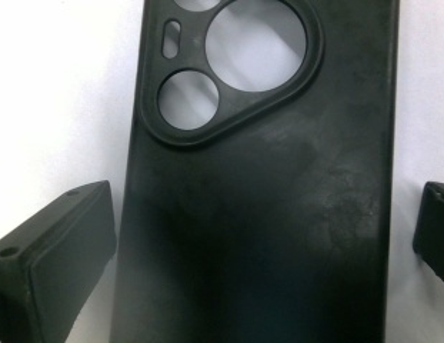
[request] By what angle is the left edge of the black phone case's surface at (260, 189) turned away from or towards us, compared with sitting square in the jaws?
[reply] away by 6 deg
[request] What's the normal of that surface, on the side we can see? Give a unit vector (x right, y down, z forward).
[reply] (-0.13, -0.03, -0.99)
